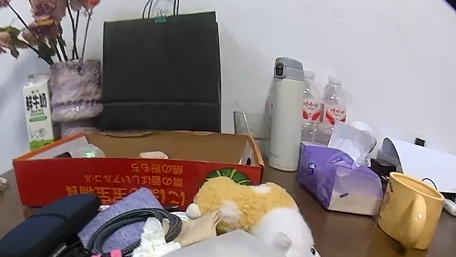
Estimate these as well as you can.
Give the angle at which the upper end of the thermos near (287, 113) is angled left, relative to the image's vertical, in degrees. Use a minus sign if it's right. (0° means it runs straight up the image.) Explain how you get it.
Ends: upper (290, 58); lower (280, 169)
Result: -5
